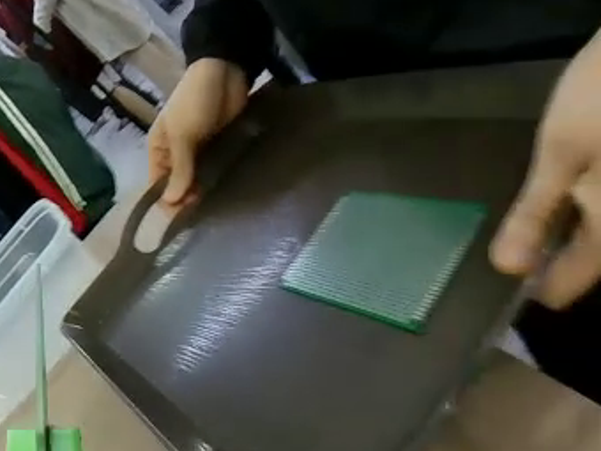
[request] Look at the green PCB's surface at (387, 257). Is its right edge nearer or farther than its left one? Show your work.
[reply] Normal (right, down, forward): [-0.57, -0.67, -0.48]
Result: Nearer.
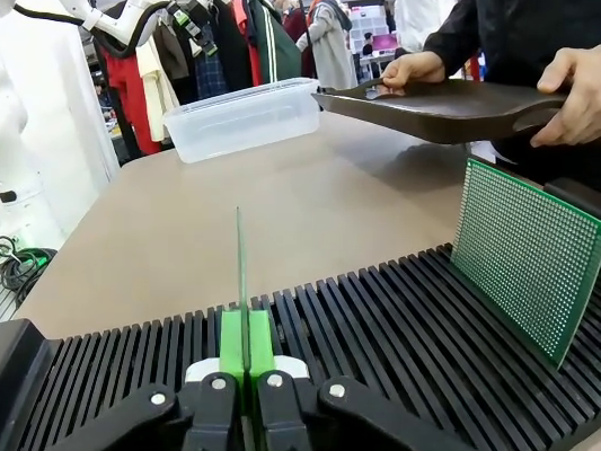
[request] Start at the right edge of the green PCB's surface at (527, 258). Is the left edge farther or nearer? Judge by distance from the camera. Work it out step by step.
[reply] Normal (right, down, forward): [-0.98, 0.04, -0.22]
Result: Farther.
